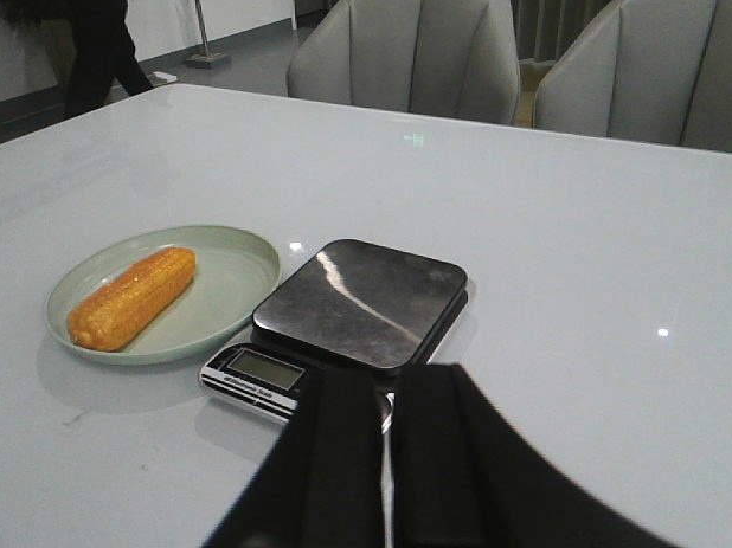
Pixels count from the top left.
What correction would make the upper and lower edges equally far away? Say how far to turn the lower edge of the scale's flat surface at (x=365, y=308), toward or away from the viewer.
Turn it away from the viewer by 52 degrees.
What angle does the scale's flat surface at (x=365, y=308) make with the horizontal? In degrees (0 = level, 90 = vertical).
1 degree.
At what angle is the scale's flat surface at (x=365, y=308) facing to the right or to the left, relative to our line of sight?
To the left by 5 degrees.
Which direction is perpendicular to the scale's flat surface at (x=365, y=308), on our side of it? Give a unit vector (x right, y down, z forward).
(-0.05, -0.82, -0.56)
